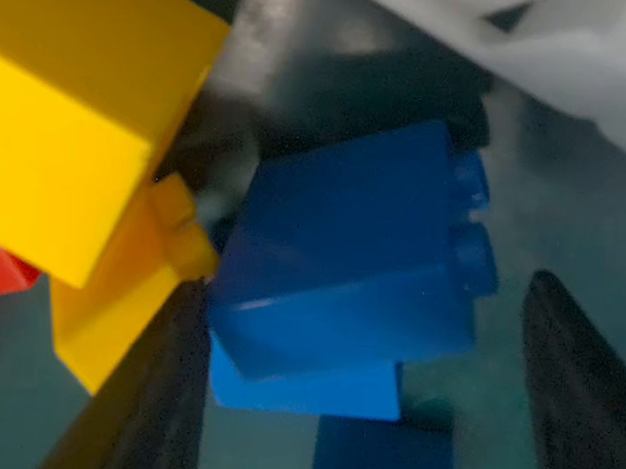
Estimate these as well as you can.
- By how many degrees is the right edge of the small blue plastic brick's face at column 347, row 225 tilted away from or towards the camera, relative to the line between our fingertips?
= Towards the camera by 20 degrees.
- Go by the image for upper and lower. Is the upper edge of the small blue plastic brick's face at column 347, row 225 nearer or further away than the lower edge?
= Further away.
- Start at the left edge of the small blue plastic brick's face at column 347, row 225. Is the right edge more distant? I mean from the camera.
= Nope.
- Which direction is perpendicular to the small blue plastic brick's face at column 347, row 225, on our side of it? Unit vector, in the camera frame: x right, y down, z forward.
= [-0.37, -0.65, -0.66]
